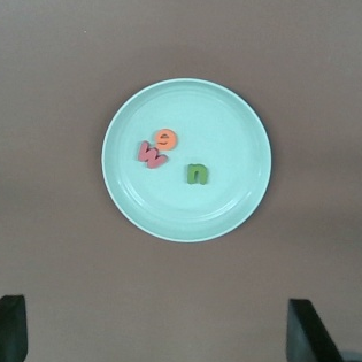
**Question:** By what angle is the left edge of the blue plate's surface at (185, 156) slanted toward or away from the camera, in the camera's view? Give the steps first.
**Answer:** Normal (right, down, forward): (-0.06, 0.34, -0.94)
Result: Away by 3 degrees

